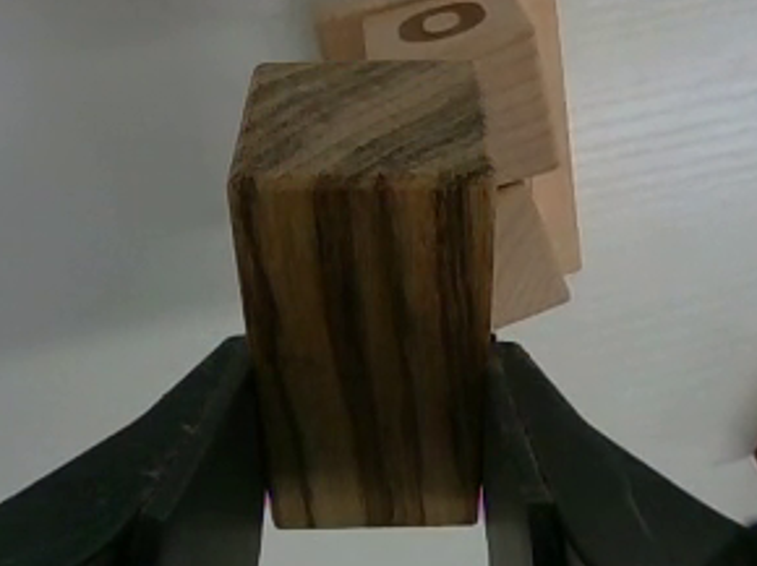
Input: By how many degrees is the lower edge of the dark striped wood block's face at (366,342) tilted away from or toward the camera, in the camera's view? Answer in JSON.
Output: {"direction": "away", "degrees": 37}
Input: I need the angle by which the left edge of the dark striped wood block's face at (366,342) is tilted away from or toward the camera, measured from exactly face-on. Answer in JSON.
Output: {"direction": "away", "degrees": 2}
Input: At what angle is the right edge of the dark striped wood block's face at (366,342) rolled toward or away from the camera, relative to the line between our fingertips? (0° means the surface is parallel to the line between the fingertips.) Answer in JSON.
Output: {"direction": "none", "degrees": 0}
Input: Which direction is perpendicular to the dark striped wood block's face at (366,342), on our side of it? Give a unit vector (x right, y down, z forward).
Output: (-0.02, 0.56, -0.83)
